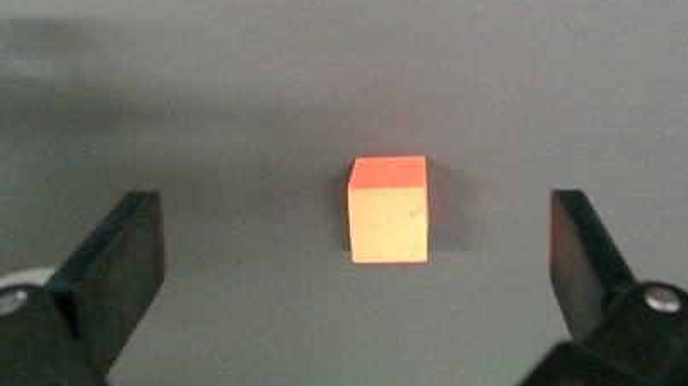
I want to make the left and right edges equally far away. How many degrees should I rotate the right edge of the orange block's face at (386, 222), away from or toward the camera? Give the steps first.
Normal (right, down, forward): (-0.11, 0.38, -0.92)
Result: turn it 3 degrees away from the camera
